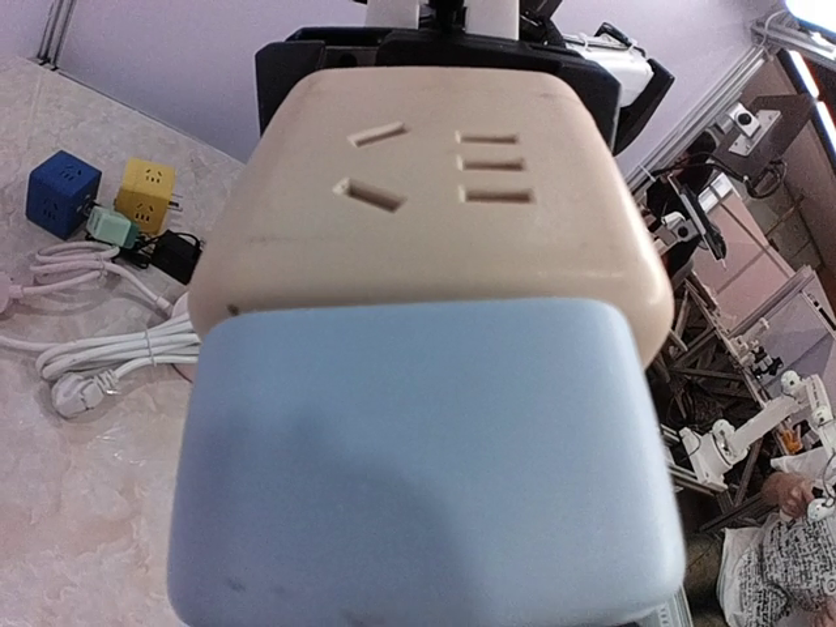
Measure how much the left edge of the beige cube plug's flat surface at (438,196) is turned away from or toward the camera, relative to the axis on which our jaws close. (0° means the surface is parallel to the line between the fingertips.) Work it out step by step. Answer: Normal (right, down, forward): (-0.02, -0.63, -0.78)
Line between the fingertips: (1.00, -0.02, -0.01)
Result: 0°.
